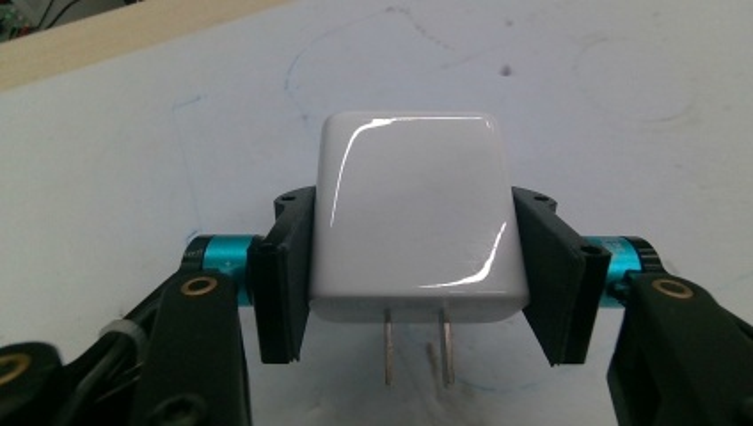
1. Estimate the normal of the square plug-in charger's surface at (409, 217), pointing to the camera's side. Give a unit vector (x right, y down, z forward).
[-0.01, -0.46, -0.89]
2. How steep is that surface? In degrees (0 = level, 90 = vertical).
3 degrees.
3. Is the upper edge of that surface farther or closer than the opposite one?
Farther.
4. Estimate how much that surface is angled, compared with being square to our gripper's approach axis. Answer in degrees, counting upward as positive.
45
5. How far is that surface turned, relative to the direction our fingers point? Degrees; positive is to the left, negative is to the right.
1
